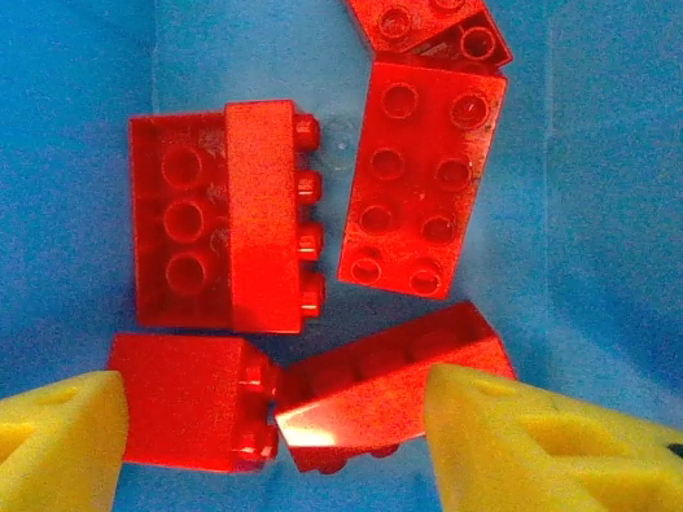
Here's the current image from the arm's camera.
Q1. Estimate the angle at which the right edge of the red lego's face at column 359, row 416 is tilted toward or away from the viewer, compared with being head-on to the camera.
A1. 1° away

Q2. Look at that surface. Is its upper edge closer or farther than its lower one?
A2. Closer

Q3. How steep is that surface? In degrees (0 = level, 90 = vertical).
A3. 3°

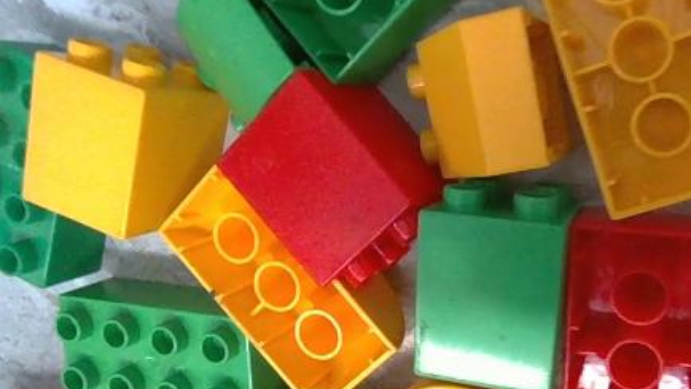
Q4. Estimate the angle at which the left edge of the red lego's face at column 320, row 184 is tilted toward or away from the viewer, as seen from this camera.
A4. 29° away

